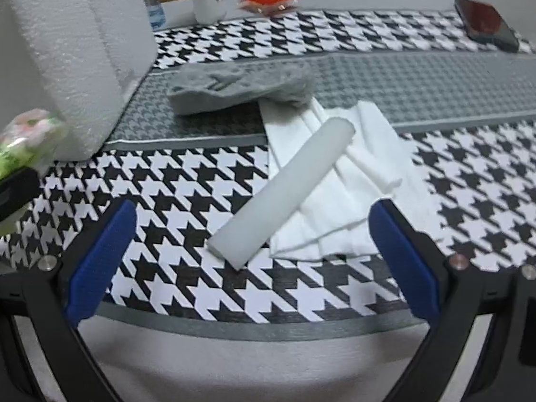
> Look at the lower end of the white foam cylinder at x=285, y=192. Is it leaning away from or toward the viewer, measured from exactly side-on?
Toward
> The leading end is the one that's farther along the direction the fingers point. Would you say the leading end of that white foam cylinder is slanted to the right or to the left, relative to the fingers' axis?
Right
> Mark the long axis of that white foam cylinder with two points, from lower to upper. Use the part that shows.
x=220, y=260 and x=347, y=119
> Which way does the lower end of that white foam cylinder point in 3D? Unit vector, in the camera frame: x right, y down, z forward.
x=-0.65, y=0.70, z=-0.29
